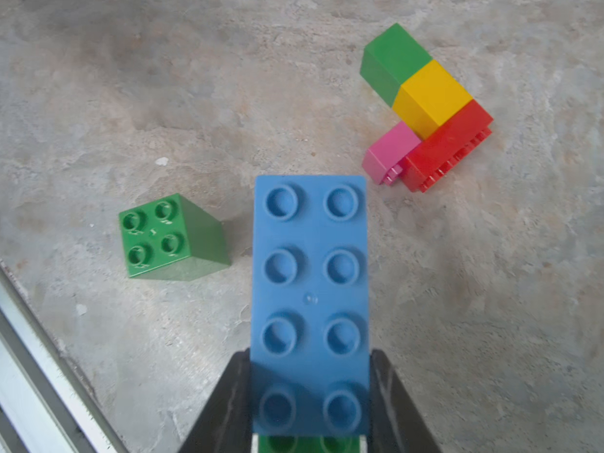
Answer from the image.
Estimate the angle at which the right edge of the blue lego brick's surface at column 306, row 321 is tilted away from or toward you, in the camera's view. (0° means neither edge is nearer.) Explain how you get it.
Normal (right, down, forward): [-0.04, -0.04, -1.00]
Result: 2 degrees toward

